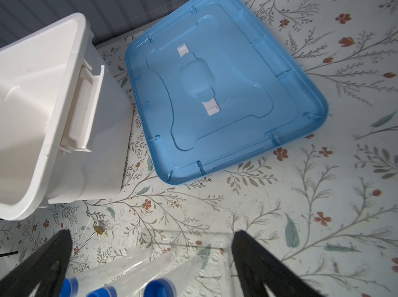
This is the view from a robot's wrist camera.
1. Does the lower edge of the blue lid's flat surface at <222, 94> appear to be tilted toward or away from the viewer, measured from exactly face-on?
toward
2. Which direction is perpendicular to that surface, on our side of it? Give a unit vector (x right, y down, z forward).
(-0.15, -0.29, -0.95)
